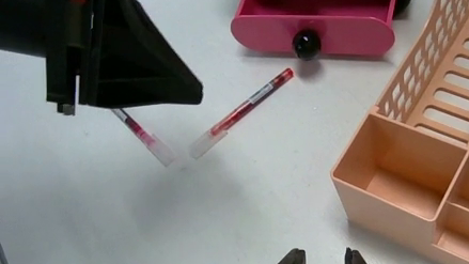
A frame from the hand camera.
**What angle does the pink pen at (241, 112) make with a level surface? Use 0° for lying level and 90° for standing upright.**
2°

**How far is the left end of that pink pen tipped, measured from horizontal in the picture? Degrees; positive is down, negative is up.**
40

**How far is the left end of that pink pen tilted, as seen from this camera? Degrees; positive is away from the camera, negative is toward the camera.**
-4

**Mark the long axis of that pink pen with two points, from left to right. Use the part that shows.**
(190, 154) and (291, 70)

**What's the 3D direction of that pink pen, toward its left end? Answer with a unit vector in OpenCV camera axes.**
(-0.76, 0.65, -0.03)

